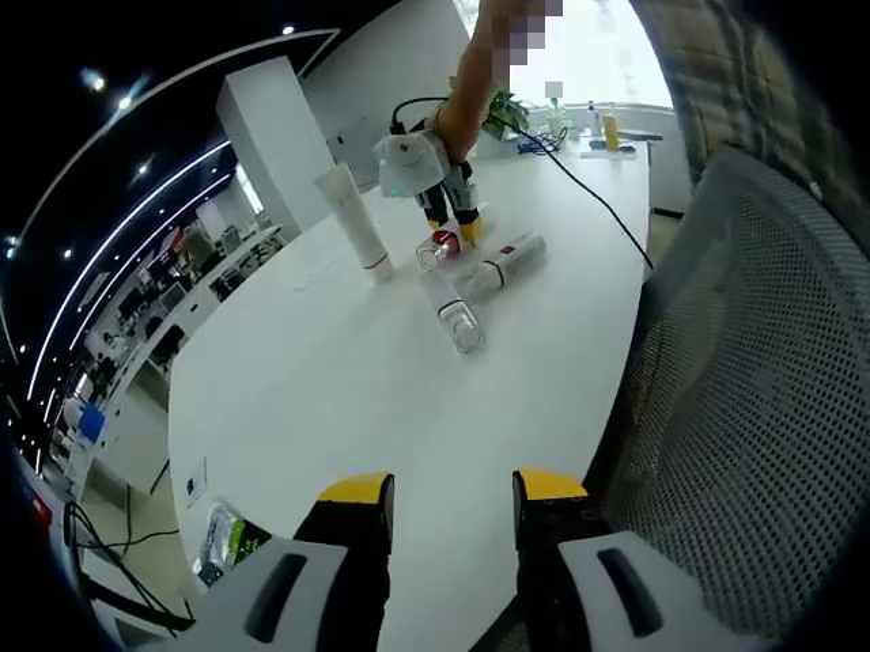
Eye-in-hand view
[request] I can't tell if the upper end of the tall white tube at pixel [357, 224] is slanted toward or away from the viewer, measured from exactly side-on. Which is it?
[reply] toward
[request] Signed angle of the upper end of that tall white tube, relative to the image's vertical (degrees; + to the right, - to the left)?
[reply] -27
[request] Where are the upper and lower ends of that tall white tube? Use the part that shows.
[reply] [329, 167] and [386, 280]
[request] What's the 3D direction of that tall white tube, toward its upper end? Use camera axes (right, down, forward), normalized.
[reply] x=-0.35, y=-0.74, z=-0.57
